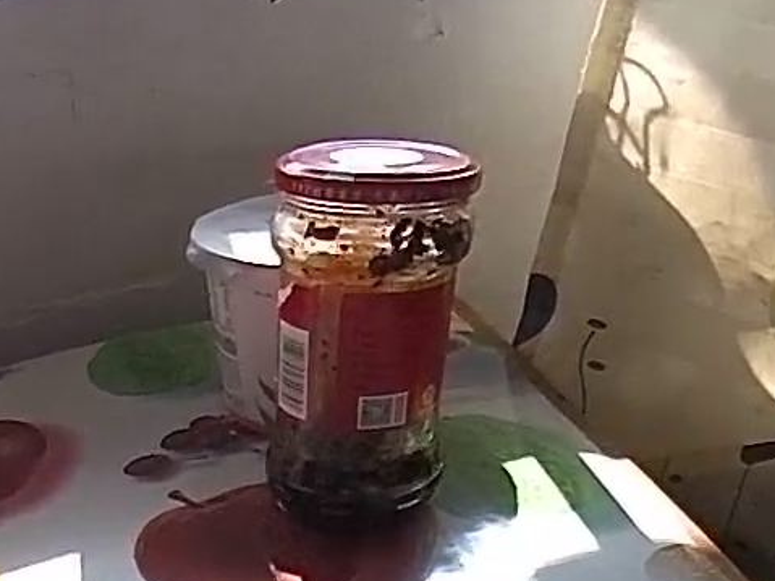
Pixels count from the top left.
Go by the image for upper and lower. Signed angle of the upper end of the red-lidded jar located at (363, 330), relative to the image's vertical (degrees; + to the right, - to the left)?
3
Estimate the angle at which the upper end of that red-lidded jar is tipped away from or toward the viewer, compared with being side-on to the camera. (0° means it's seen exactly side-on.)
23° toward the viewer
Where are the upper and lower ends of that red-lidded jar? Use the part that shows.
(378, 139) and (356, 523)
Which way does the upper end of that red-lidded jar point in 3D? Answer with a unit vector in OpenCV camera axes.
(0.04, -0.94, -0.33)
